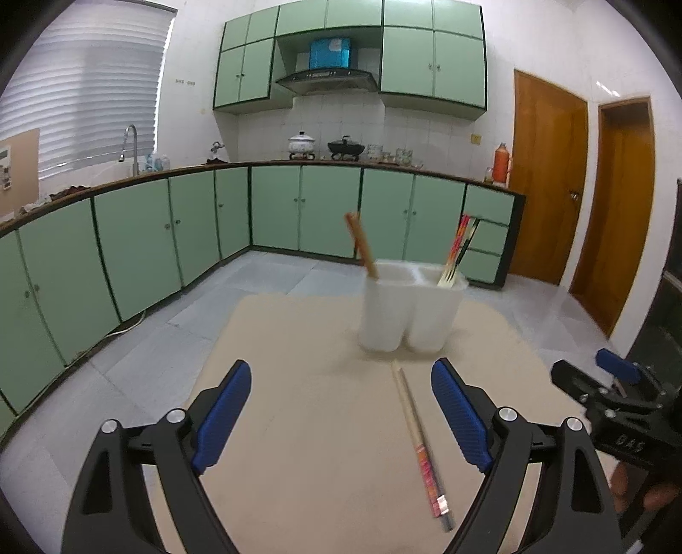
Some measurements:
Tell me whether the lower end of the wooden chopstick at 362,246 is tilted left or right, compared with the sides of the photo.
Right.
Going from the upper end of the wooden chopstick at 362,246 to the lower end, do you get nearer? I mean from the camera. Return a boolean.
False
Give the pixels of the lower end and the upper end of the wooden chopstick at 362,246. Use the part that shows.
376,280 and 349,212
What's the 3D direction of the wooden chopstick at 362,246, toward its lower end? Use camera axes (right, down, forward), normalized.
x=0.35, y=0.69, z=0.63
